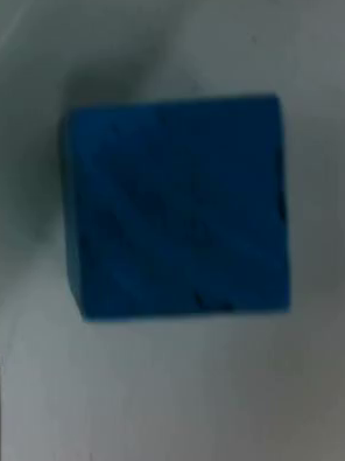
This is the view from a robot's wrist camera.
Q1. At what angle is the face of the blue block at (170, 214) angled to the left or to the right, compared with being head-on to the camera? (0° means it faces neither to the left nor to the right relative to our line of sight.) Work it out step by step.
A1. Normal (right, down, forward): [0.21, 0.12, -0.97]
Result: to the right by 12 degrees

